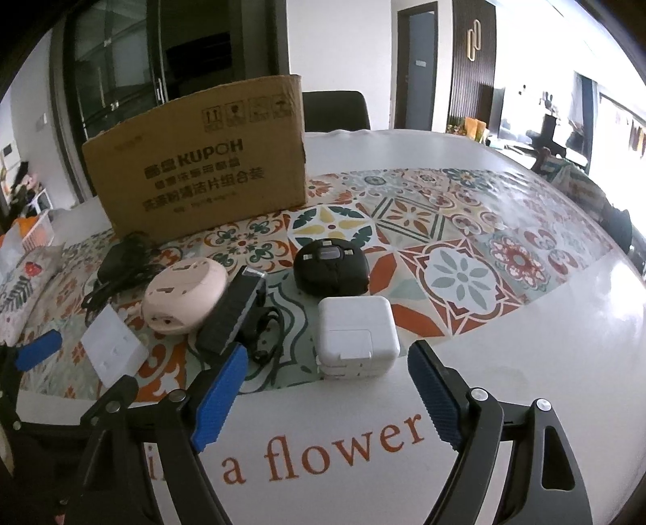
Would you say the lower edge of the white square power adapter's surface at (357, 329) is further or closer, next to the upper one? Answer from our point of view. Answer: closer
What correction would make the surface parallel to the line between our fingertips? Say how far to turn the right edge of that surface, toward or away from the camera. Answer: turn it toward the camera by 1 deg
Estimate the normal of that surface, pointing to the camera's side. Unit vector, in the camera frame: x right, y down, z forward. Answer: (0.00, -0.73, -0.69)
